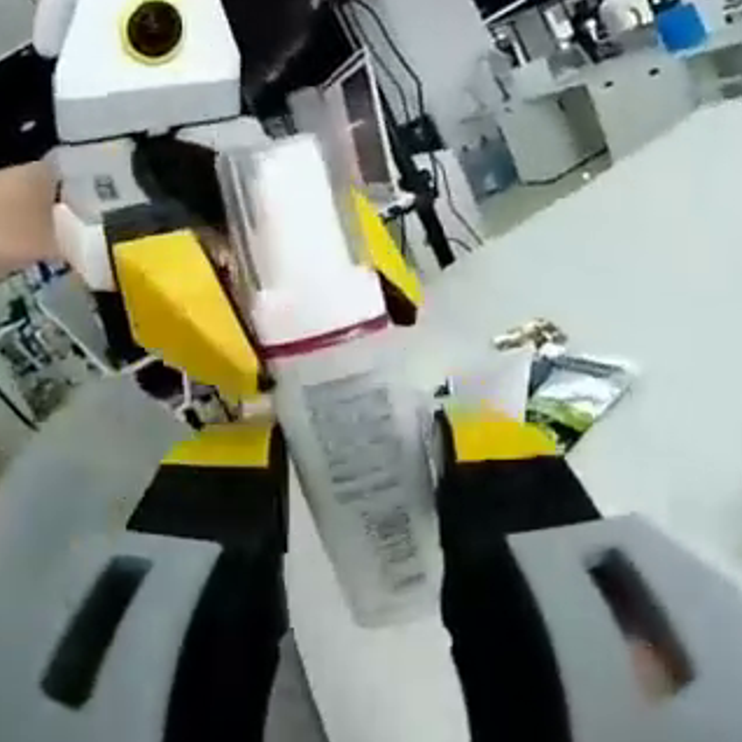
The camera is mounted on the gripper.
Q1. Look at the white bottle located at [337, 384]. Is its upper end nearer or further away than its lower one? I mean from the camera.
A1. Nearer

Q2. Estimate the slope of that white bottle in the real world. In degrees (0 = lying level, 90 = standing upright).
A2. 77°

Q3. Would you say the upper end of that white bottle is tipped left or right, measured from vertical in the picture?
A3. Left

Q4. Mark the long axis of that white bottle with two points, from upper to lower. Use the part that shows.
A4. [272, 142] and [415, 618]

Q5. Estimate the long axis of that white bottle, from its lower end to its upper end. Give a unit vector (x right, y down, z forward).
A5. [-0.25, -0.92, -0.28]

